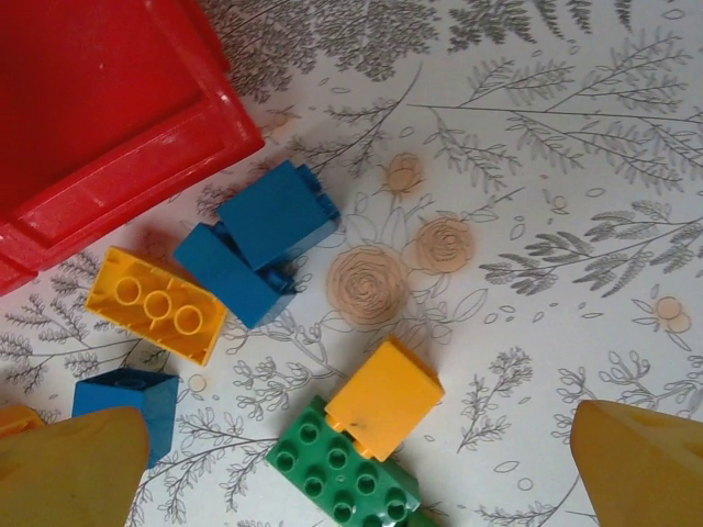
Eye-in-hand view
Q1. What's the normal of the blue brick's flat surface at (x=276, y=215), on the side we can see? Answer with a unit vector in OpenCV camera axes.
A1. [-0.10, -0.04, -0.99]

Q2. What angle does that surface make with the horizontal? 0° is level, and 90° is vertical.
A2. 0°

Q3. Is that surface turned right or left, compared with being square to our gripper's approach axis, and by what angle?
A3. left by 6°

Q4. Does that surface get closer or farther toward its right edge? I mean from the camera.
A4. closer

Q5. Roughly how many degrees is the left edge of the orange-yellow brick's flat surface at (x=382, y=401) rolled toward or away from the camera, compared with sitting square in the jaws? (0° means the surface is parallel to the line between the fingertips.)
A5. away from the camera by 6°

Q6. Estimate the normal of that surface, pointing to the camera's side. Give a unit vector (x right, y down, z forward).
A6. [-0.11, -0.04, -0.99]

